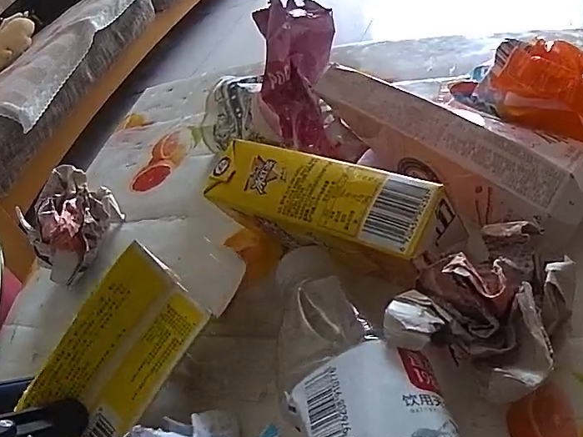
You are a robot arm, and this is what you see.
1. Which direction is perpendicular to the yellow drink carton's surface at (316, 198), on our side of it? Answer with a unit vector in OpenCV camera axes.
(-0.51, -0.39, -0.77)
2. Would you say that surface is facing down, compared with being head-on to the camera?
no
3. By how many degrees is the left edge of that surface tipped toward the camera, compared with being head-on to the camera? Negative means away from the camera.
-31
